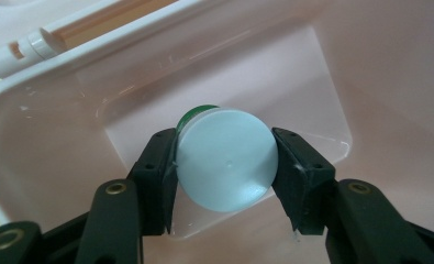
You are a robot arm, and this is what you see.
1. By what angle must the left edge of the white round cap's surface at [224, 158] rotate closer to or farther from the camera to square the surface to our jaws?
Turn it farther from the camera by 5 deg
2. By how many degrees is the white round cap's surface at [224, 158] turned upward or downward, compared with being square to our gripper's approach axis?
Upward by 13 deg
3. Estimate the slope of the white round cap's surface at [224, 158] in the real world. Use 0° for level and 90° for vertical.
5 deg
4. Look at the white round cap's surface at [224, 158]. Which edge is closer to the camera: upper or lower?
The upper edge
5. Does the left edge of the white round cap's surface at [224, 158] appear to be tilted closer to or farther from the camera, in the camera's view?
Closer to the camera
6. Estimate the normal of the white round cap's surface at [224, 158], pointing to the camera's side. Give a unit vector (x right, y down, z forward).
[0.15, 0.08, -0.99]
